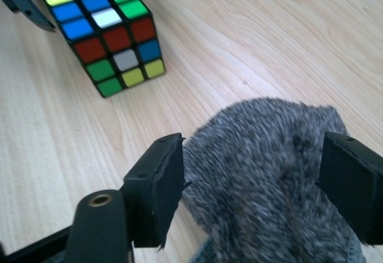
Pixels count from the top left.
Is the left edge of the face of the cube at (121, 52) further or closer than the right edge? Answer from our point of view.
closer

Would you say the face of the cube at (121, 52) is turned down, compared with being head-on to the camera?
yes

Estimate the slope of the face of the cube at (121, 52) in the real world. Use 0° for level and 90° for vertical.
85 degrees

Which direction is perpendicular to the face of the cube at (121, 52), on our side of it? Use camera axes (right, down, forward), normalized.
(0.49, 0.69, -0.53)

